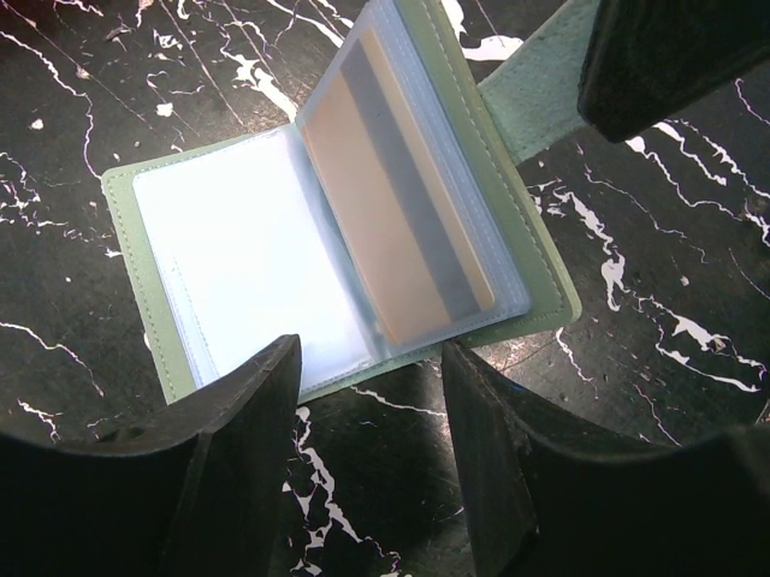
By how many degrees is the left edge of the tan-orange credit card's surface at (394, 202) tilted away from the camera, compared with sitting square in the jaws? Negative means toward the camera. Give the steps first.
Normal (right, down, forward): [-0.77, 0.25, -0.59]
Line between the fingertips: [1.00, 0.01, 0.02]
Result: 51
